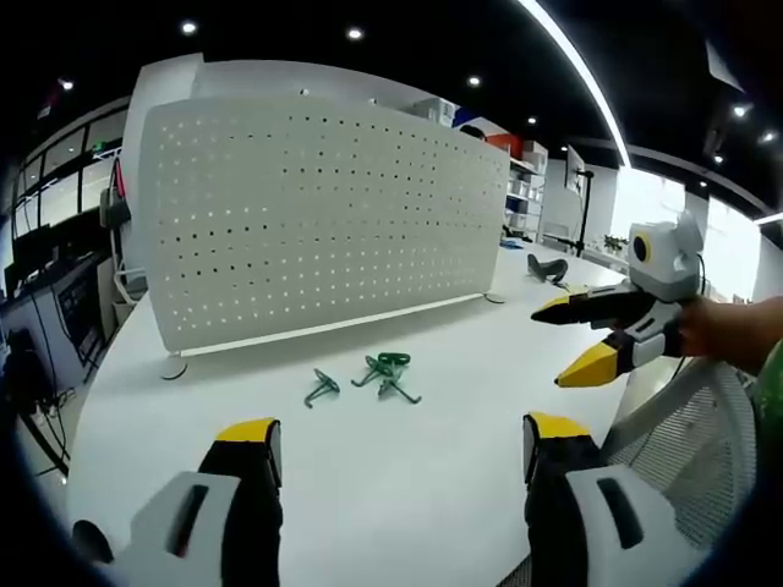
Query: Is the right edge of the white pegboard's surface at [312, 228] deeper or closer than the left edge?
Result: Deeper
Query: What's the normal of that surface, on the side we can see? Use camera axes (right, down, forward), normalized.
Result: x=0.53, y=0.36, z=-0.77
